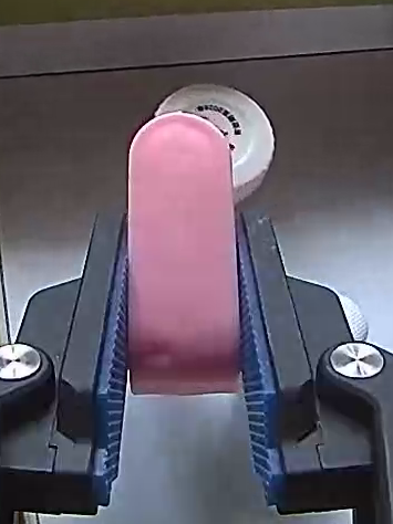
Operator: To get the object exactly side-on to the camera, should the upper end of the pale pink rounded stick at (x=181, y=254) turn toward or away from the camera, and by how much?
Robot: turn it toward the camera by 3 deg
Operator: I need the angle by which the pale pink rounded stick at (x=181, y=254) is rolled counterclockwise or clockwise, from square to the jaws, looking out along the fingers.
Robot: counterclockwise by 1 deg
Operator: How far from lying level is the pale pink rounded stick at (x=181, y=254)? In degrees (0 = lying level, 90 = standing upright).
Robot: 18 deg
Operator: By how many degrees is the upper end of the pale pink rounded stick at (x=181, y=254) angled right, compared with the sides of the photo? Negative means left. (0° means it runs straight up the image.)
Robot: -1
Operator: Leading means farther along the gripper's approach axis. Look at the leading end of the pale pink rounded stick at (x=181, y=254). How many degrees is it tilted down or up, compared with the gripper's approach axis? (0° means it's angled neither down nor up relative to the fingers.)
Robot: up by 56 deg
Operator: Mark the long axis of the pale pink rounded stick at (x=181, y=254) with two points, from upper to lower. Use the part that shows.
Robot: (x=179, y=113) and (x=184, y=394)
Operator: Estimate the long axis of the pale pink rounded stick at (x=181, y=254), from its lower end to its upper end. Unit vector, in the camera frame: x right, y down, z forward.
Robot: [-0.02, -1.00, 0.03]
